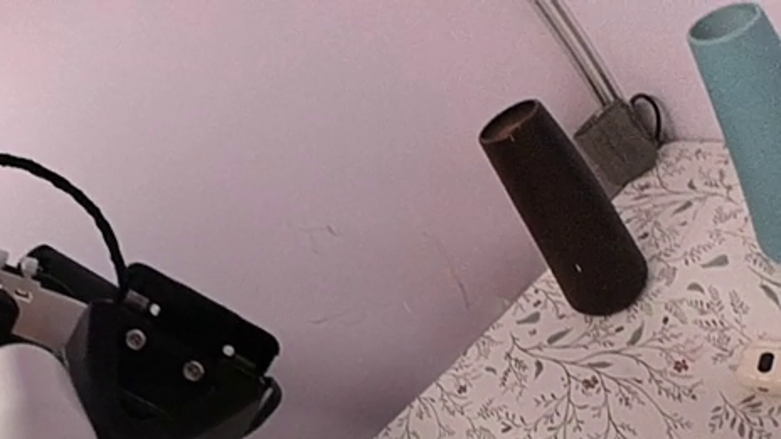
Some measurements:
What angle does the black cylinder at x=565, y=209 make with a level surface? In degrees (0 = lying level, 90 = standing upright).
87 degrees
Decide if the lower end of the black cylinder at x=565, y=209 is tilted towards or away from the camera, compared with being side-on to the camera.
away from the camera
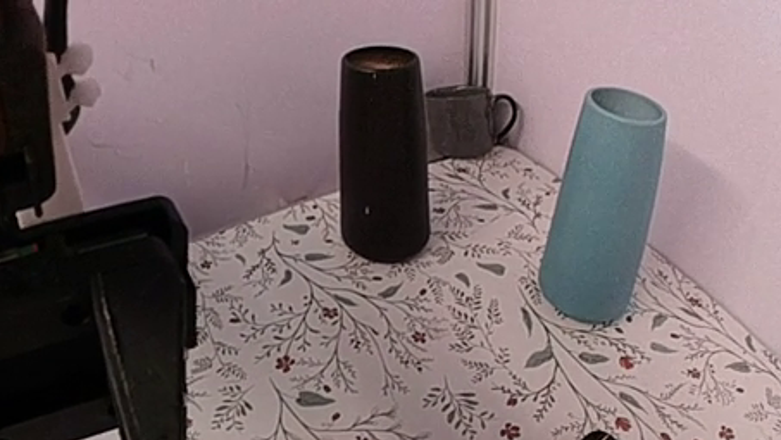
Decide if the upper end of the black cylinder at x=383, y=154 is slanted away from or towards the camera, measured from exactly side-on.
towards the camera
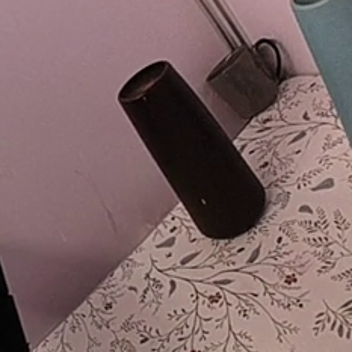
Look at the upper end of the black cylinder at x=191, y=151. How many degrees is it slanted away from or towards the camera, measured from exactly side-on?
26 degrees towards the camera
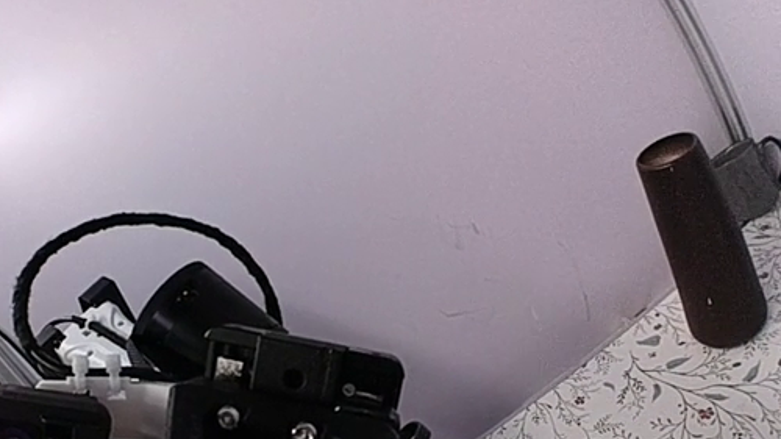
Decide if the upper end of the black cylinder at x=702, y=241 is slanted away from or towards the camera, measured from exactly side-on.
towards the camera
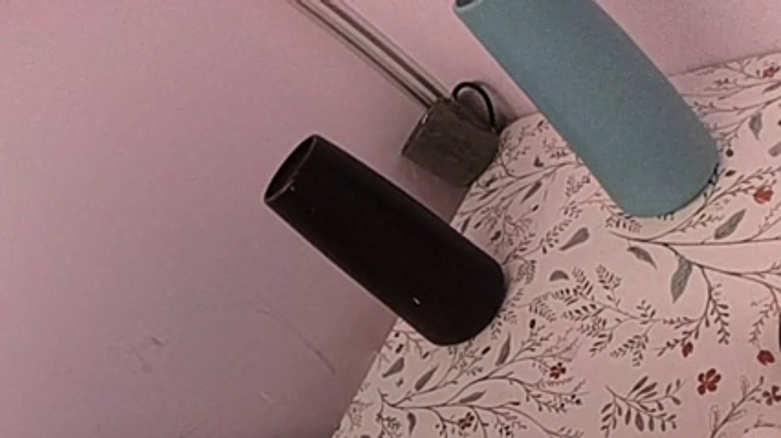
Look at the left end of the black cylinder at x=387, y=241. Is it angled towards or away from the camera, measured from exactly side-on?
towards the camera
